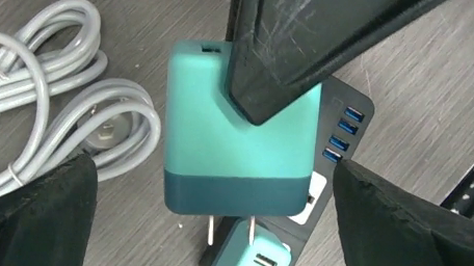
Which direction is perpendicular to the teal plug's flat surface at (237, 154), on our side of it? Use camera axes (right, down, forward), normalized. (0.08, 0.29, -0.95)
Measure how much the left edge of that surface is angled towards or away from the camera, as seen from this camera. towards the camera by 5°
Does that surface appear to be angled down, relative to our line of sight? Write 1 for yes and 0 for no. 1
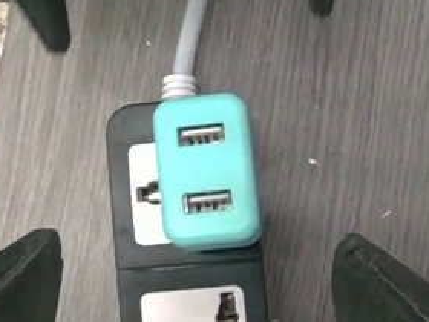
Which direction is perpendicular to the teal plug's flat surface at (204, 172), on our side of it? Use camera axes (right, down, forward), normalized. (-0.04, -0.13, -0.99)
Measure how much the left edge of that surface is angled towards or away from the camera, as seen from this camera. away from the camera by 3°
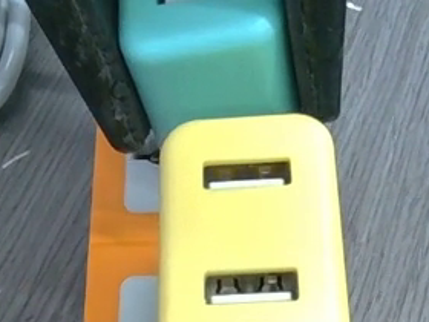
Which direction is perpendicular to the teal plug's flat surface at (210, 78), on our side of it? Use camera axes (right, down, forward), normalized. (-0.03, 0.69, -0.72)
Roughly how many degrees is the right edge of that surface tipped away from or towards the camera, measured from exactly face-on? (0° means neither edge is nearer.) towards the camera by 2°
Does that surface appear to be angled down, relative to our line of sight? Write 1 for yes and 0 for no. 1
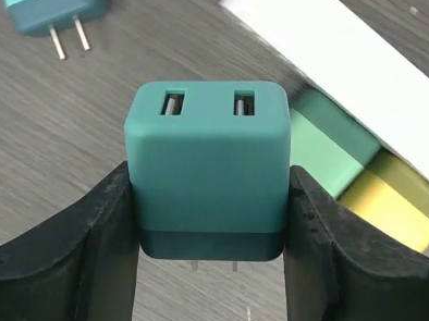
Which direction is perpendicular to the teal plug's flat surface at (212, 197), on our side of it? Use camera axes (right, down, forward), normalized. (-0.06, 0.58, -0.81)
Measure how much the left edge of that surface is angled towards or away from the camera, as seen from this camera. away from the camera by 5°
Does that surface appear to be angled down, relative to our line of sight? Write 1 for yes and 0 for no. 1
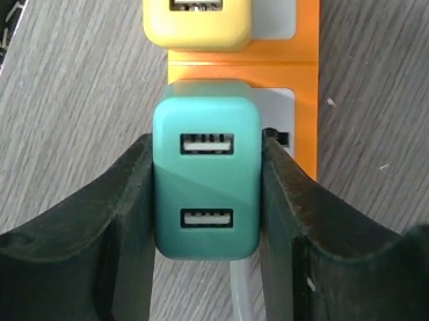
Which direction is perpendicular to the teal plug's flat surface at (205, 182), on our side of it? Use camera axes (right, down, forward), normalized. (0.00, 0.25, -0.97)
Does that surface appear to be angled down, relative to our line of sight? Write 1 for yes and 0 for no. 1
